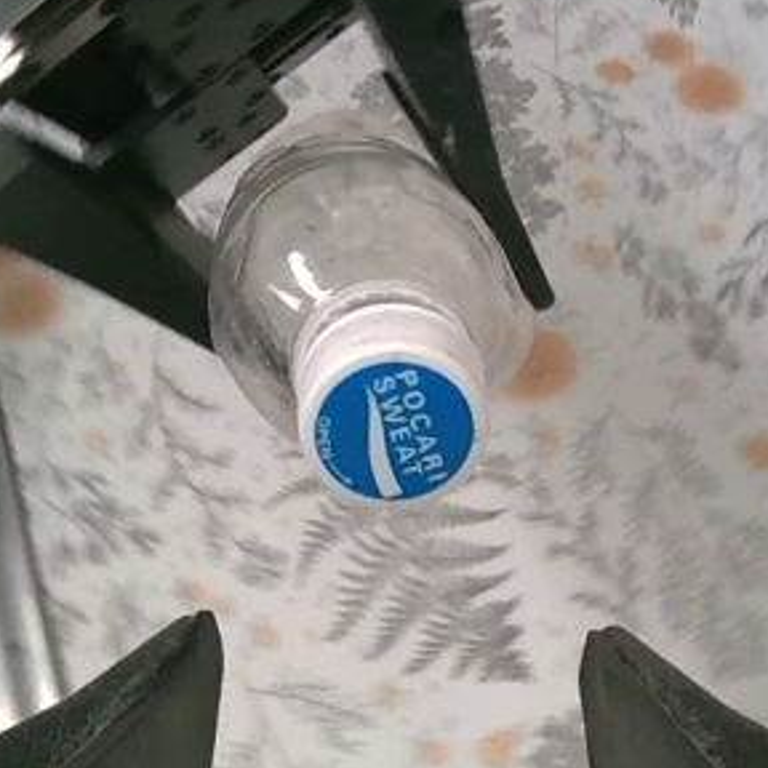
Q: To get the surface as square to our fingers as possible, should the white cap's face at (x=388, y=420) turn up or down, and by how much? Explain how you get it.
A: Normal (right, down, forward): (0.07, 0.35, -0.93)
Fingers: (0.02, -0.68, 0.73)
Result: turn it 22° down
